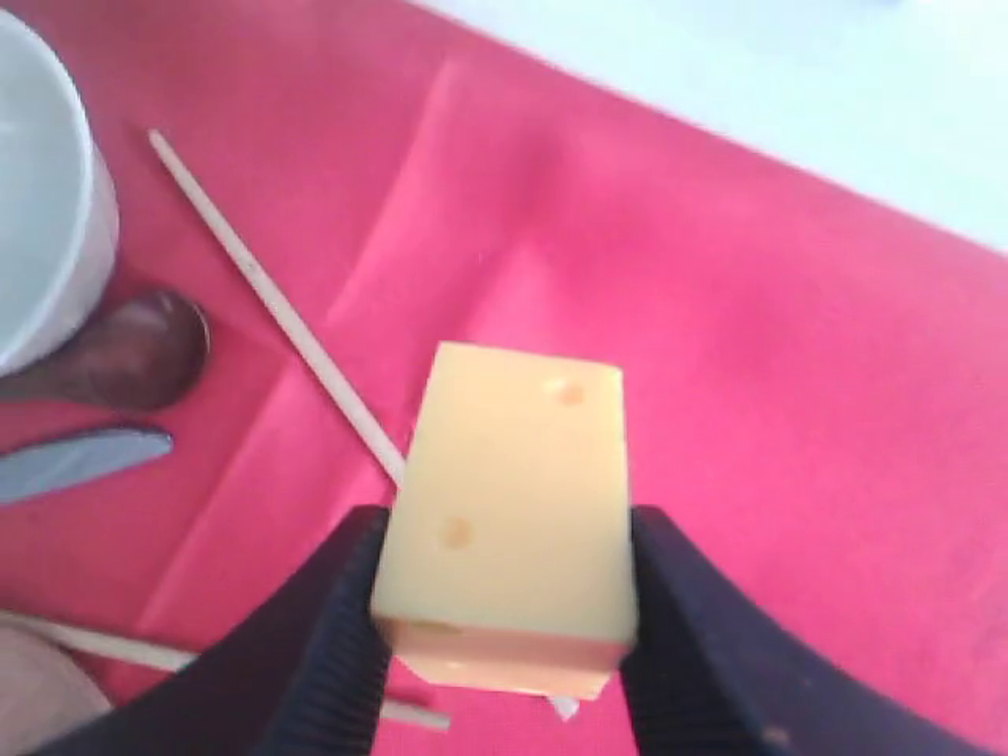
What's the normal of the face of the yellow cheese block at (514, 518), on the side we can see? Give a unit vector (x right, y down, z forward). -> (0.08, -0.67, -0.74)
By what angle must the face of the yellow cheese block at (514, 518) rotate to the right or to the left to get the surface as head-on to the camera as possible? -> turn it 6 degrees left
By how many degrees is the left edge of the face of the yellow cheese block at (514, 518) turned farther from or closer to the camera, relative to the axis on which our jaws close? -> 3 degrees closer
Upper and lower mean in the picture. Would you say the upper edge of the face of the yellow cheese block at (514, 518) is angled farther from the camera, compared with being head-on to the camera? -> yes
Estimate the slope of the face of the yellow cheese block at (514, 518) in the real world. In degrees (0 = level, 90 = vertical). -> 39 degrees
